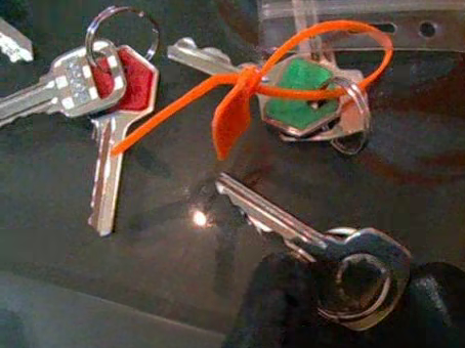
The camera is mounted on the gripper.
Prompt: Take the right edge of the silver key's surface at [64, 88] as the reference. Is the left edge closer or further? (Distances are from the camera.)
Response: further

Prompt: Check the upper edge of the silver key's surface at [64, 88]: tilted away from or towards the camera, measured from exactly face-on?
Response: away

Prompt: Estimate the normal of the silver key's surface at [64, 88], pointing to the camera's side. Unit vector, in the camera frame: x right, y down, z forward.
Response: [-0.34, -0.12, -0.93]

